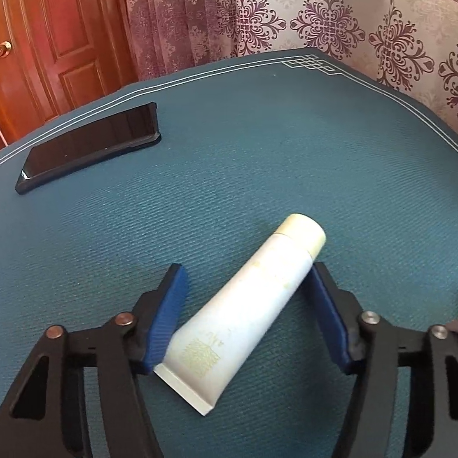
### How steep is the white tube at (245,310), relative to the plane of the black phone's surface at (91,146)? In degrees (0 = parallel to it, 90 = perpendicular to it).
2 deg

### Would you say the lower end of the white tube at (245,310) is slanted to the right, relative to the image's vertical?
no

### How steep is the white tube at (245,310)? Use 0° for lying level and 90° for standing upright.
1 deg

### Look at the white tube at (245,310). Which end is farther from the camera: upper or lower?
upper

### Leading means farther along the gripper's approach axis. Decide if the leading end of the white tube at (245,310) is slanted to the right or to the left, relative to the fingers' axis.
right

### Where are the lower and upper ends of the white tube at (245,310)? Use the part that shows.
(172,394) and (311,218)

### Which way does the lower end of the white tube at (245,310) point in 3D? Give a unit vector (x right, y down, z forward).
[-0.62, 0.66, -0.41]

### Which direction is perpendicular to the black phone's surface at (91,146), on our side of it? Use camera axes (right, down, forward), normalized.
[-0.07, -0.54, -0.84]

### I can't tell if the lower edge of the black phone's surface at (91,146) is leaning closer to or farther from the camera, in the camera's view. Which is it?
closer

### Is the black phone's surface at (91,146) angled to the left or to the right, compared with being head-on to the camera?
left

